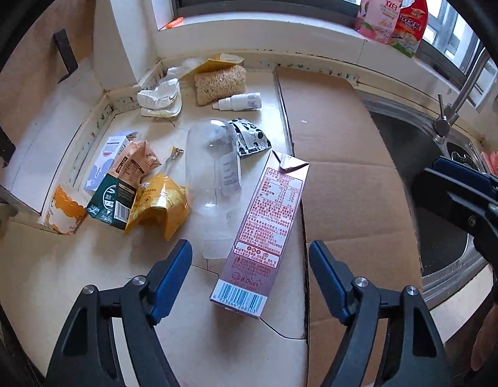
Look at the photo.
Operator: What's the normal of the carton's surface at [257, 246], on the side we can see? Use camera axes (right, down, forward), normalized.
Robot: [0.09, -0.44, -0.89]
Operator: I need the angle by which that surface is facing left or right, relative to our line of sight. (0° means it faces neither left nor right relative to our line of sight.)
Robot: right by 8°
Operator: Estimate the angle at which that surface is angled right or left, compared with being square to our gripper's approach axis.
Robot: right by 6°
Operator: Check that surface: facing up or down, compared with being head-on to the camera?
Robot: up
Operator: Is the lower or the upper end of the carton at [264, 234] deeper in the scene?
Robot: upper
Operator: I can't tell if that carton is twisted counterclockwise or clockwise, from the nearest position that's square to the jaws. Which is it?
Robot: clockwise
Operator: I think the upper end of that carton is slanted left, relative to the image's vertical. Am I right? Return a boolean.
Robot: false
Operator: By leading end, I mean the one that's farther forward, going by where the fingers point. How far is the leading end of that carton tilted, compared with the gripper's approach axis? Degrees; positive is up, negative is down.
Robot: 46
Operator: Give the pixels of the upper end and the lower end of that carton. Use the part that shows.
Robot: [291, 156] and [233, 310]
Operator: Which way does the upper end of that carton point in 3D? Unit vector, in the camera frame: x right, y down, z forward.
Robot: [0.36, -0.82, 0.45]
